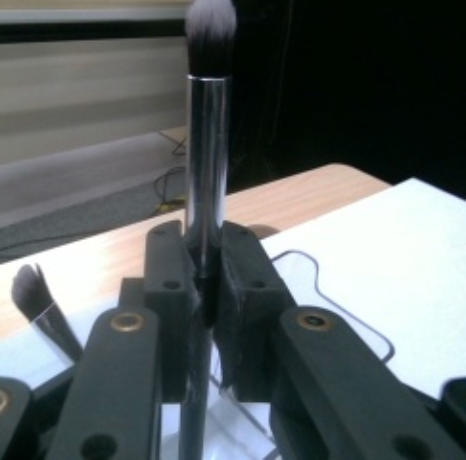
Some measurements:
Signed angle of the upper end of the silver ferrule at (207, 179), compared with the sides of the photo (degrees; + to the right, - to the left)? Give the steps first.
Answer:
Ends: upper (212, 77); lower (202, 277)
Result: 3
